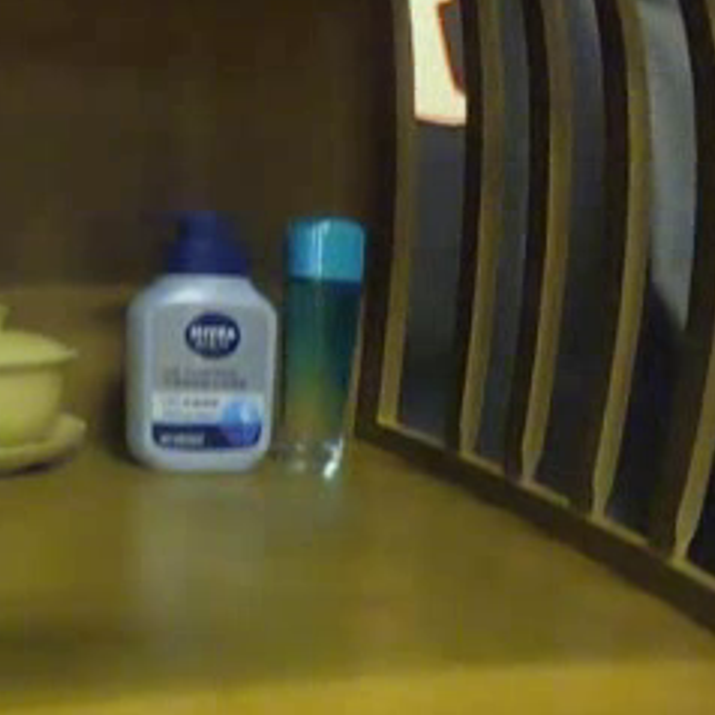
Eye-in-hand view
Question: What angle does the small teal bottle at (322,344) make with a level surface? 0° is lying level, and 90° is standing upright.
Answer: 87°

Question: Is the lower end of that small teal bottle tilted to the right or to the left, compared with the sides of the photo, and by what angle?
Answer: to the left by 4°

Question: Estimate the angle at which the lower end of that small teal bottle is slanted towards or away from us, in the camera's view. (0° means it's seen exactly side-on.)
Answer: away from us by 7°

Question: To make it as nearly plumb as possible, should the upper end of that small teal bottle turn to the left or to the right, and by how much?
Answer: turn it to the right by 1°

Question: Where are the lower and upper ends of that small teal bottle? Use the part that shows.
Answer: (310,473) and (330,218)

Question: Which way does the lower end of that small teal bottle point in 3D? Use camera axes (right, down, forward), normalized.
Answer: [-0.11, 0.99, 0.13]

